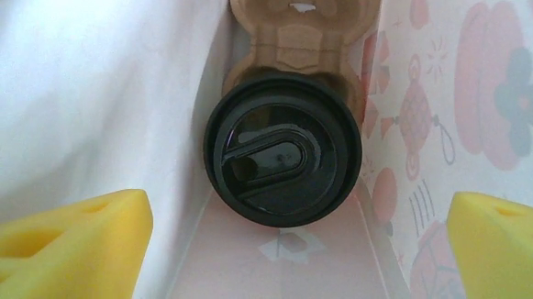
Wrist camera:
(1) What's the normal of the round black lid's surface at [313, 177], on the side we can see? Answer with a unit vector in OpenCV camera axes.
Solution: [-0.08, 0.30, -0.95]
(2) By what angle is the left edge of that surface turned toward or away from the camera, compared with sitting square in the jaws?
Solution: 1° toward
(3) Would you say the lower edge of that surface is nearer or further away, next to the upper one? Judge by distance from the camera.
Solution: Further away
